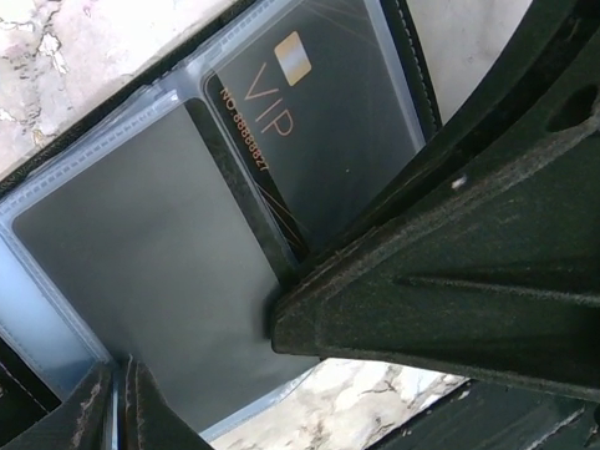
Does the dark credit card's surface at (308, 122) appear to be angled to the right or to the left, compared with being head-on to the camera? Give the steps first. Normal (right, down, forward): x=0.63, y=0.20, z=-0.75
Result: to the right
